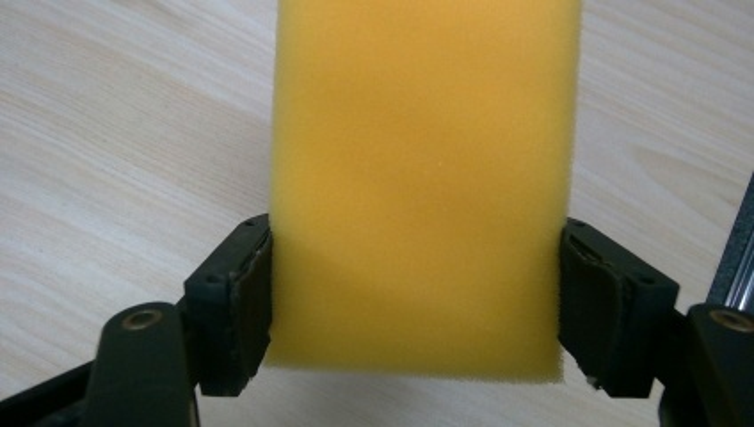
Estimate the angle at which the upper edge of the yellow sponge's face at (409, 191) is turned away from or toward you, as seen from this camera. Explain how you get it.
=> Normal (right, down, forward): (-0.05, 0.05, -1.00)
Result: 0°
